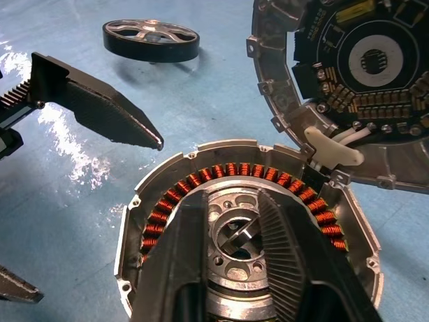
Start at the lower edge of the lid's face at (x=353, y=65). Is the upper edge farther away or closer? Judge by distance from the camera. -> Closer.
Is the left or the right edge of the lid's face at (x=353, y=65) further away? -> The left edge.
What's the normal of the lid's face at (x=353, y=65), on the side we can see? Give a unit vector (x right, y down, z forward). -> (-0.71, 0.53, -0.45)
